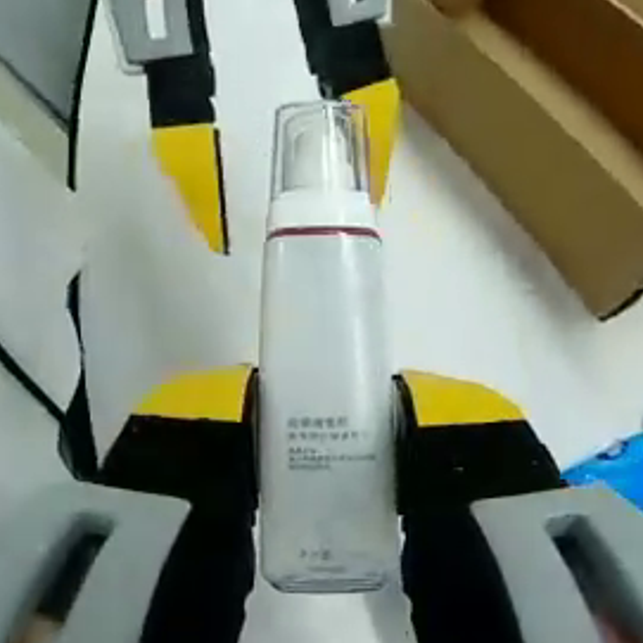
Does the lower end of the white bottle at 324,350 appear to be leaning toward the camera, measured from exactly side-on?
yes
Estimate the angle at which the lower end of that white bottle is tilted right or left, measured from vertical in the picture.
right by 1°
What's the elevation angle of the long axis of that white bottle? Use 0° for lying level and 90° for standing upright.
5°
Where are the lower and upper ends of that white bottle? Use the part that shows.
326,593 and 321,101
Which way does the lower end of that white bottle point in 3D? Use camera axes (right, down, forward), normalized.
(0.01, 0.96, -0.26)
